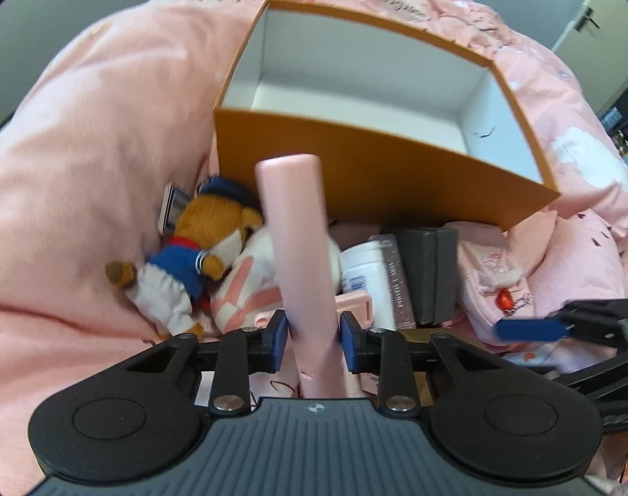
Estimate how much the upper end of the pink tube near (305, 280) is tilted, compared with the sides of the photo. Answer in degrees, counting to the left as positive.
9
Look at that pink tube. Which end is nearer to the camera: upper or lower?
upper
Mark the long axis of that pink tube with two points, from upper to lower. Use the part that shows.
(286, 156) and (325, 403)
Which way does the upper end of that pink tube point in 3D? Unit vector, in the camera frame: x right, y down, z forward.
[-0.13, -0.94, -0.31]
